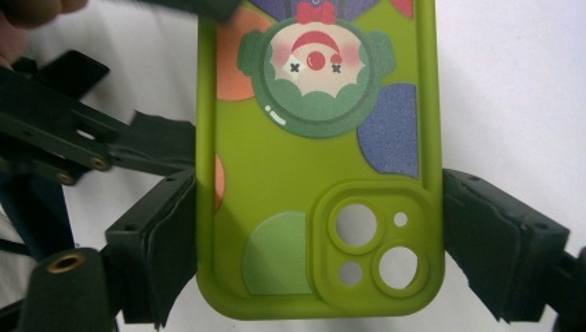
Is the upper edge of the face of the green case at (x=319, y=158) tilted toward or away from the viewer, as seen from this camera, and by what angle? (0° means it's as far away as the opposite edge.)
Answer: Away by 4°.
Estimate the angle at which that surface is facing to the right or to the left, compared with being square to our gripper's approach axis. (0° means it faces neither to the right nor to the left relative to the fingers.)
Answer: Left by 1°.
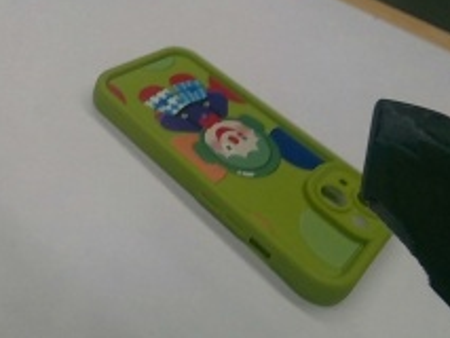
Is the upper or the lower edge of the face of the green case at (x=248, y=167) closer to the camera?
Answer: Lower.
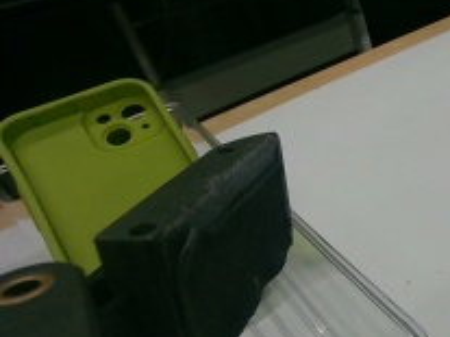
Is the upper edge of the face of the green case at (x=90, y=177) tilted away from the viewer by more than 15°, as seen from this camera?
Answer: Yes.
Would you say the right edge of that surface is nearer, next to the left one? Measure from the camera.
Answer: Yes.
